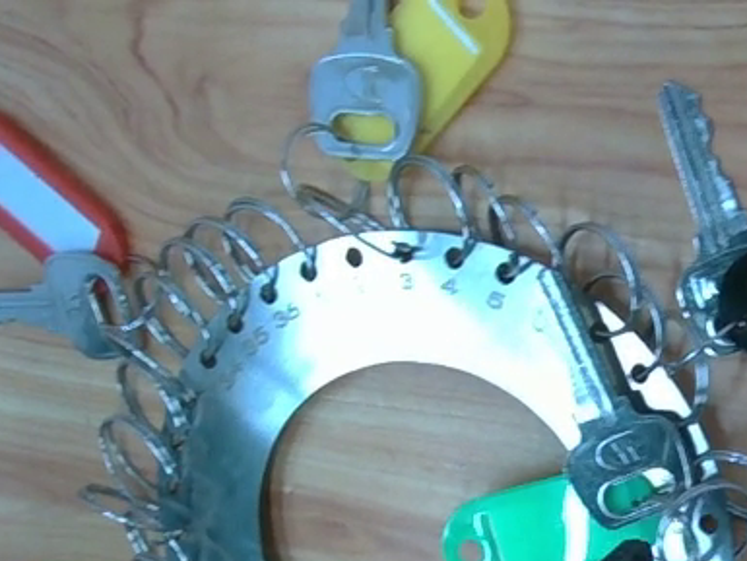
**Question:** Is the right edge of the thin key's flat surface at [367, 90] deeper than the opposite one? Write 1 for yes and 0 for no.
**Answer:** 0

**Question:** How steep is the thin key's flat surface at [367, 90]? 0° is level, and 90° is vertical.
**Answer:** 3 degrees.

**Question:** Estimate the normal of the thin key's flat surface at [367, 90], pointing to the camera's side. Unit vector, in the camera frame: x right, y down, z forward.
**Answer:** x=-0.57, y=0.05, z=-0.82

